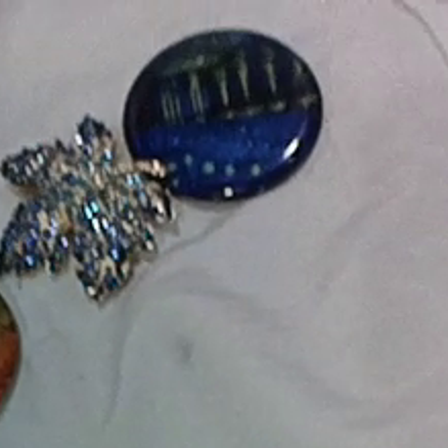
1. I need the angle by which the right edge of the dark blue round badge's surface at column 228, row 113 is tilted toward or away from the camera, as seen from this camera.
Toward the camera by 10°
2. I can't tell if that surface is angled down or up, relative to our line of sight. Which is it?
Up
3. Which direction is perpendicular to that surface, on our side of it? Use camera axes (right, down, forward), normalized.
[-0.15, -0.37, -0.92]
